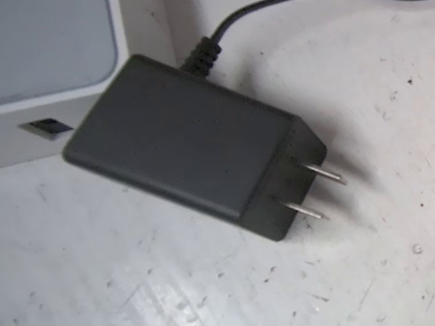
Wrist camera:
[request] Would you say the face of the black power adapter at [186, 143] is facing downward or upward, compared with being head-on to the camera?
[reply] up
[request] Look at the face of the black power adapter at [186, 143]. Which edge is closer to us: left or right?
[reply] right
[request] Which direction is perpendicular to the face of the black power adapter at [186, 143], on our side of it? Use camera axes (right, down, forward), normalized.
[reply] x=-0.49, y=-0.32, z=-0.81
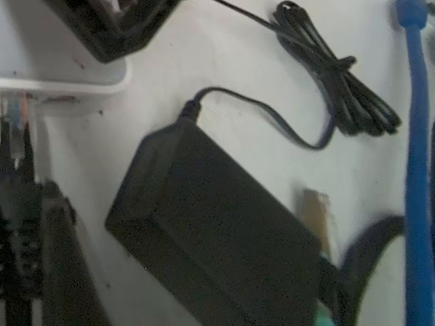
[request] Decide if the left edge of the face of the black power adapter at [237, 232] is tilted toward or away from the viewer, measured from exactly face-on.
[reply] toward
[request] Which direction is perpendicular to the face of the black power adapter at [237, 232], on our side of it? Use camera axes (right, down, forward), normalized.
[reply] x=0.69, y=-0.24, z=-0.68
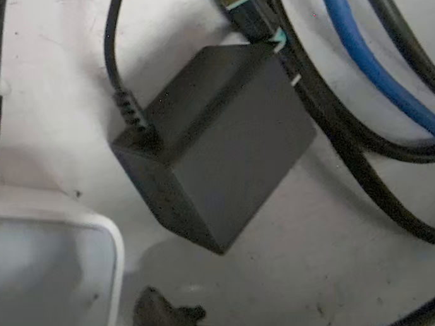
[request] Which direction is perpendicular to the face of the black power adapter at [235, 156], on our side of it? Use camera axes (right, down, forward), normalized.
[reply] x=0.71, y=0.17, z=-0.68
